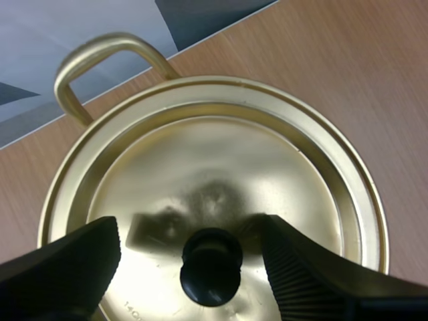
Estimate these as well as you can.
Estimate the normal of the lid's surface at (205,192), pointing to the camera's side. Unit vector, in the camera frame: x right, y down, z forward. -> x=-0.05, y=-0.06, z=-1.00
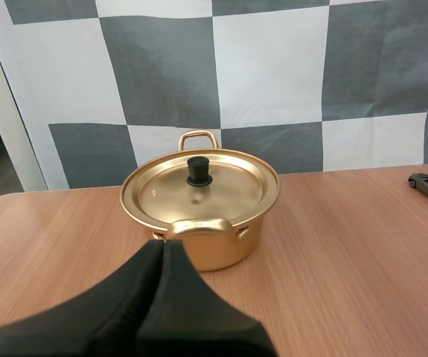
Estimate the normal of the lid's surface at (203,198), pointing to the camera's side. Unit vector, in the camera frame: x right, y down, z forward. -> x=0.00, y=-0.88, z=-0.47
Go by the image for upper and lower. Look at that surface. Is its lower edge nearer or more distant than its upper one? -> nearer
